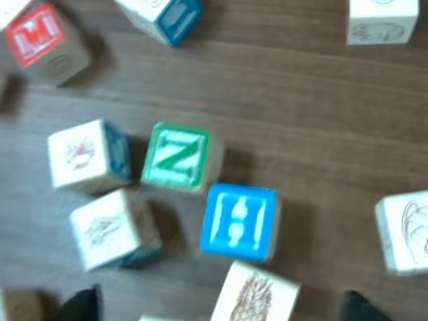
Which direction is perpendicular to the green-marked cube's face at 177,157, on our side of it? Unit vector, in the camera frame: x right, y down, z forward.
(-0.26, -0.19, -0.95)
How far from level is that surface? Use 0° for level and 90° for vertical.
2°
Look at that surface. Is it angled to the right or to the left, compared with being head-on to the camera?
to the left
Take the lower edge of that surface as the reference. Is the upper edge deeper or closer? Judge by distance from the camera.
deeper
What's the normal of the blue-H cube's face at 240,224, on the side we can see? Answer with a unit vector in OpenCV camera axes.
(-0.26, -0.21, -0.94)
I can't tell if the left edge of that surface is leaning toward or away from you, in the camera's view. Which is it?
away from me
